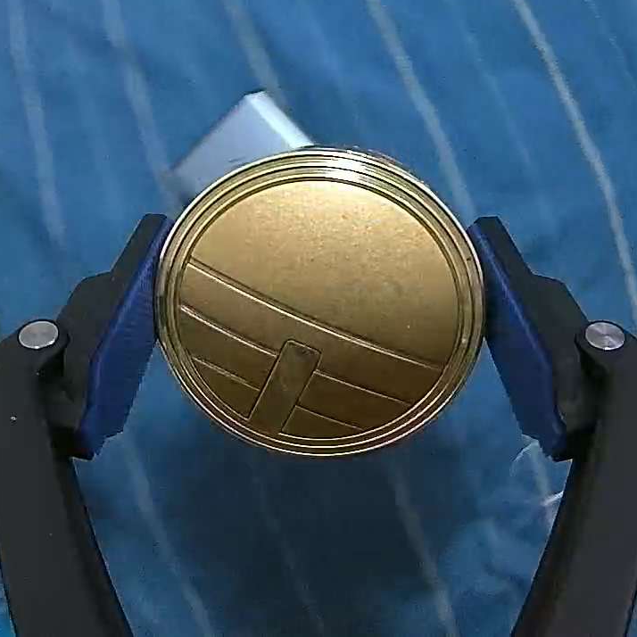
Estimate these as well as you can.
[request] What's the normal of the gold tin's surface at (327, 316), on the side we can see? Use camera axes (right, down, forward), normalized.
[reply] (-0.07, 0.30, -0.95)
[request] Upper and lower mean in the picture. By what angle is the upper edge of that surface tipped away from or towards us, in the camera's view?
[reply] Towards by 17°.
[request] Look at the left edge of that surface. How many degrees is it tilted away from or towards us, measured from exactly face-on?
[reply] Away by 3°.
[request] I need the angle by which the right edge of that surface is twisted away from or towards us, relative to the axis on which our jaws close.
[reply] Towards by 4°.
